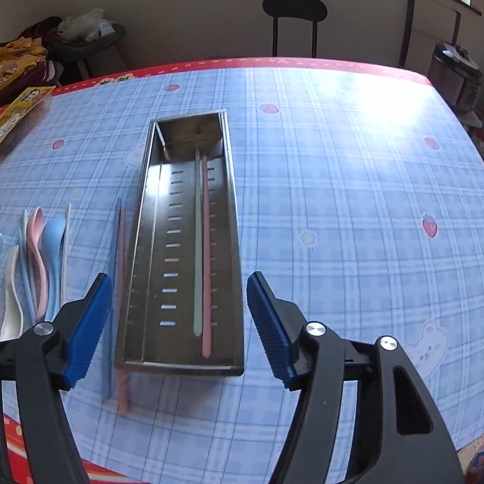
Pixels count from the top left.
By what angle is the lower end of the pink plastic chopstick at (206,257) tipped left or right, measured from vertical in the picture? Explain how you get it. Ends: lower (206,358); upper (204,155)
Result: Right by 1 degree
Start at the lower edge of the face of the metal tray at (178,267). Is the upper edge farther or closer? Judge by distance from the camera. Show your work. Normal (right, down, forward): x=-0.03, y=-0.44, z=-0.90
Result: Farther
